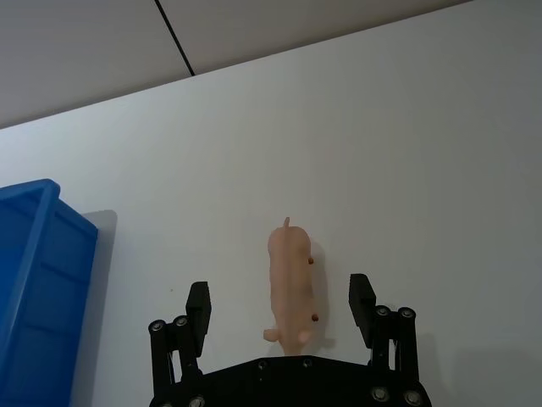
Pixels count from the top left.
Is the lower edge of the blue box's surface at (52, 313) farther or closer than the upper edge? closer
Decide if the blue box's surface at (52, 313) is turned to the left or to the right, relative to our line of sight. right
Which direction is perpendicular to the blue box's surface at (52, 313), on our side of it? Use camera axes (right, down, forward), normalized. x=0.98, y=-0.19, z=-0.05
